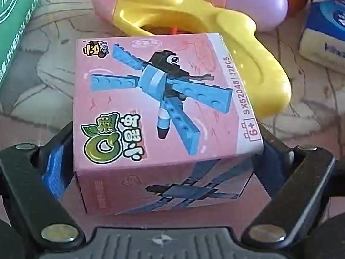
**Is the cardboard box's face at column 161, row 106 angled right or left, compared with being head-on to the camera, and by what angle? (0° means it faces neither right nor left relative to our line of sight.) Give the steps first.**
Normal (right, down, forward): [0.07, -0.50, -0.86]
Result: right by 3°

